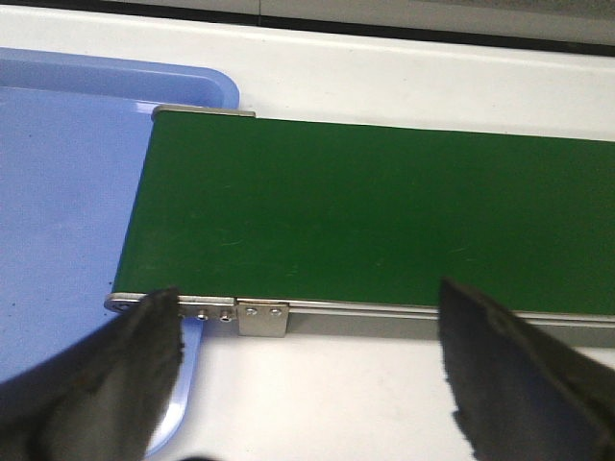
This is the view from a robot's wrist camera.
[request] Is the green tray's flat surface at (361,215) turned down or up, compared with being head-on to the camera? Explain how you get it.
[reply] Normal (right, down, forward): (0.10, -0.49, -0.86)
Result: up
